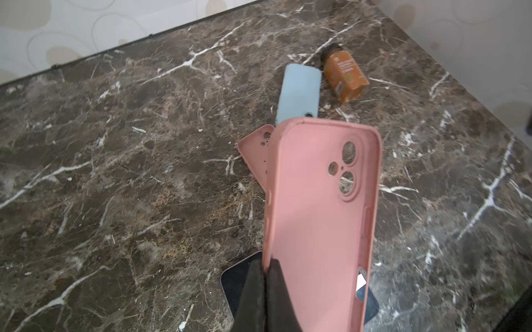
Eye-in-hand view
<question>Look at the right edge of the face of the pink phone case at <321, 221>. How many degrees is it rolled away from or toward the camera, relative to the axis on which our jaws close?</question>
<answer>24° away.</answer>
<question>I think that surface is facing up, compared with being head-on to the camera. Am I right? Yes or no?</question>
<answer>No.</answer>
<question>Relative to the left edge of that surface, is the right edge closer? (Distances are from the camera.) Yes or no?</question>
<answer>No.</answer>
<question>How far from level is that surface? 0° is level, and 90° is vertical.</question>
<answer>35°.</answer>
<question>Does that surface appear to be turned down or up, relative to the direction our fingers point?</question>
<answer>Up.</answer>
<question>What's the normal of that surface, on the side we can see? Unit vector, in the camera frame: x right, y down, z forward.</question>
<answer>[0.43, 0.12, -0.89]</answer>
